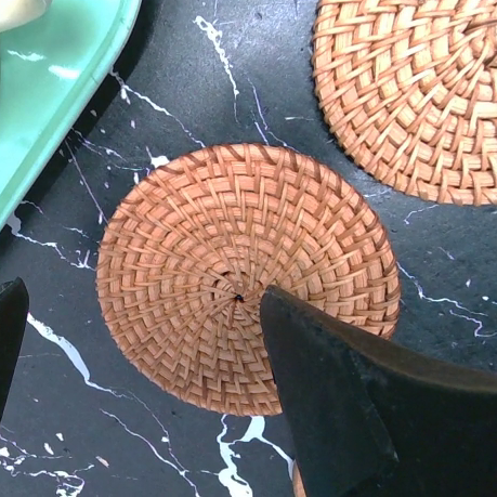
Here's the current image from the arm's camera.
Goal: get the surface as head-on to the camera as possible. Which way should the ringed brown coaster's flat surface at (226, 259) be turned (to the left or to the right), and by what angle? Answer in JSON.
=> {"turn": "right", "degrees": 4}
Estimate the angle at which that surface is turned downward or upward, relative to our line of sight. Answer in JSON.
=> {"direction": "down", "degrees": 19}
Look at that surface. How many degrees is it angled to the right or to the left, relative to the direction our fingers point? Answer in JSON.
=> {"direction": "left", "degrees": 16}
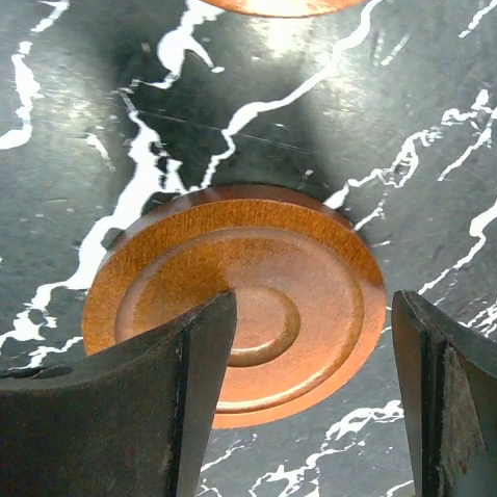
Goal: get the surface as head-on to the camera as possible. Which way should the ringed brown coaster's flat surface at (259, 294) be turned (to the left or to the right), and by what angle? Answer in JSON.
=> {"turn": "left", "degrees": 6}
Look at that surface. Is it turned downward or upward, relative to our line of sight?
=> down
